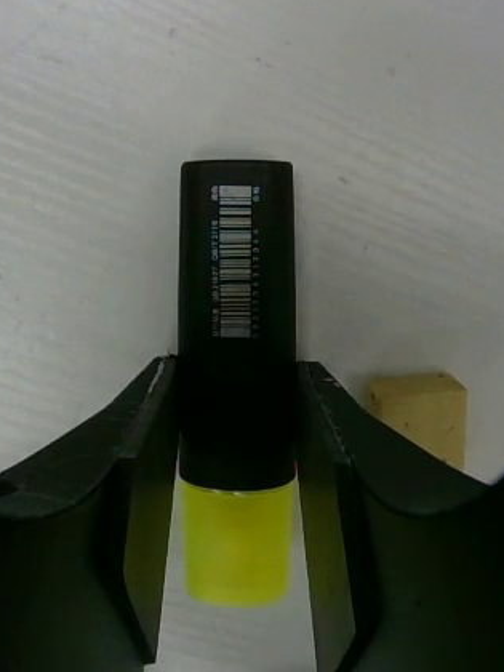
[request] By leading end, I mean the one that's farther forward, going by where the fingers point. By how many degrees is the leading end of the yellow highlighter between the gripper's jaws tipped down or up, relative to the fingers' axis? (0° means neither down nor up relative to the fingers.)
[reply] Up by 50 degrees.
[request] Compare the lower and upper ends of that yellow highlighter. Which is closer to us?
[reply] The upper end.
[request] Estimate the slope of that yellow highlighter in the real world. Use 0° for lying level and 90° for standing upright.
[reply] 5 degrees.
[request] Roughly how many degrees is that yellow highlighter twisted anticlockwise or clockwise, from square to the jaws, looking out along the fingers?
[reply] Clockwise by 1 degree.
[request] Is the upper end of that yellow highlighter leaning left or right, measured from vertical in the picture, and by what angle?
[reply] 0 degrees.
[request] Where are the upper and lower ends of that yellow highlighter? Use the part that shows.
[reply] column 241, row 160 and column 238, row 605
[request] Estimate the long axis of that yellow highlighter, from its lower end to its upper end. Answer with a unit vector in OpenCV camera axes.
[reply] (0.01, -0.97, -0.24)
